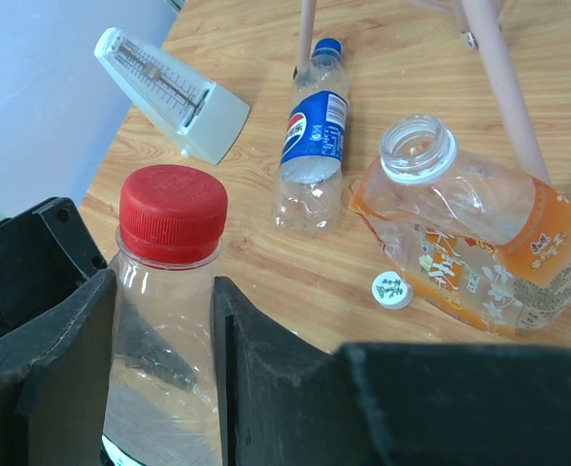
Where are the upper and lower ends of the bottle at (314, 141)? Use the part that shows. (328, 38) and (301, 235)
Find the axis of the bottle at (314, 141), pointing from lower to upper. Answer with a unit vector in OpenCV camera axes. (0.14, -0.89, 0.43)
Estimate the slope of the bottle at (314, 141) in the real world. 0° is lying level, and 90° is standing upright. 4°
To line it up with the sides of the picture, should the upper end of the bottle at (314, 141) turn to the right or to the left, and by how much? turn it left by 8°
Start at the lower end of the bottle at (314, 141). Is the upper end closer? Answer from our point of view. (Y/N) N
